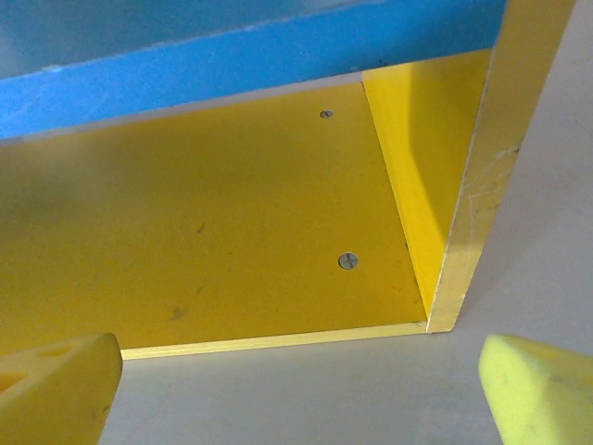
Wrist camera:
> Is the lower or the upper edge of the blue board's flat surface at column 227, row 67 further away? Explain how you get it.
Normal (right, down, forward): (0.03, 0.74, -0.67)
Result: lower
